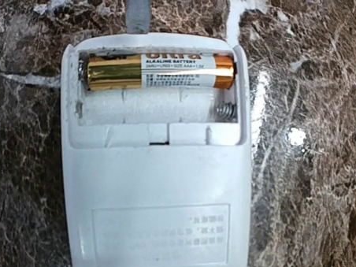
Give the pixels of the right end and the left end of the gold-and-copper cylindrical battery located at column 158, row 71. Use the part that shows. column 235, row 72 and column 81, row 75
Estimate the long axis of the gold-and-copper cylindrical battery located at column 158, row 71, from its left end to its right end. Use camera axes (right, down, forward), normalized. (0.99, -0.02, 0.12)
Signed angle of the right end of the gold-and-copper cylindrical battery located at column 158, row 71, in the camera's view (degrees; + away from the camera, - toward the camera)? 3
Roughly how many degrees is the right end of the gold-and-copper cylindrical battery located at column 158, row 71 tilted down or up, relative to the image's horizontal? 1° up.
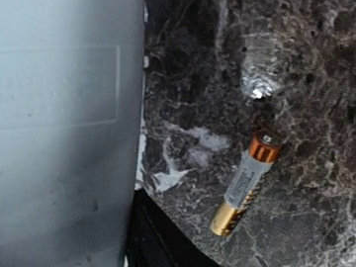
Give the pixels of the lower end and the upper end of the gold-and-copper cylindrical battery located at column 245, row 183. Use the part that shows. column 216, row 234 and column 270, row 130
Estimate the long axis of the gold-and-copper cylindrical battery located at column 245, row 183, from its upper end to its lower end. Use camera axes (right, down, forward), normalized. (-0.24, 0.79, 0.56)
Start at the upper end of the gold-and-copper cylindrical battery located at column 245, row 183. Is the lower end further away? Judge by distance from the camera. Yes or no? Yes.
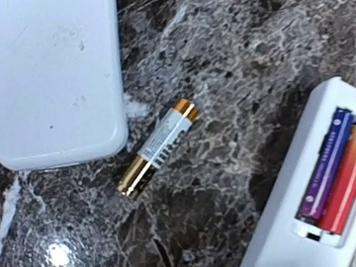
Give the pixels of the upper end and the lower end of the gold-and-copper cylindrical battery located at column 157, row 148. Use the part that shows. column 191, row 102 and column 123, row 194
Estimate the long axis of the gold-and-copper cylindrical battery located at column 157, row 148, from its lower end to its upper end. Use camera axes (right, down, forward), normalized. (0.60, -0.80, 0.07)
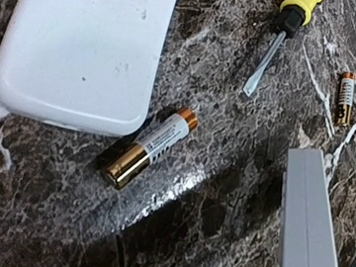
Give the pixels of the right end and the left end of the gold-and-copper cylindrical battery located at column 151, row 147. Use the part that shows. column 194, row 114 and column 110, row 182
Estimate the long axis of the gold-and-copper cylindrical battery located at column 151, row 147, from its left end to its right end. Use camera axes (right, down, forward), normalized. (0.69, -0.53, 0.49)
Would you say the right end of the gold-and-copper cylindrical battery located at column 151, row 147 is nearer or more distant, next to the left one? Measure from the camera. More distant.
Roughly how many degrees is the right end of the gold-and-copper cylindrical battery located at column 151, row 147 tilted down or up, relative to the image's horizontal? 39° up.
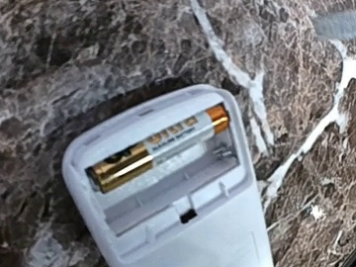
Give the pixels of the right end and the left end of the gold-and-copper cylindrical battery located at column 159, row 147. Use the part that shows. column 227, row 112 and column 92, row 183
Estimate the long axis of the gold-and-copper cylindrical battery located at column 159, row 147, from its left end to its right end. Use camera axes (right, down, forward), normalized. (0.81, -0.42, 0.42)
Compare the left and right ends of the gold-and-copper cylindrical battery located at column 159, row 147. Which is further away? The right end.
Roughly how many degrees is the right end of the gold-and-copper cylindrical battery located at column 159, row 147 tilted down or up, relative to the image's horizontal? 28° up.
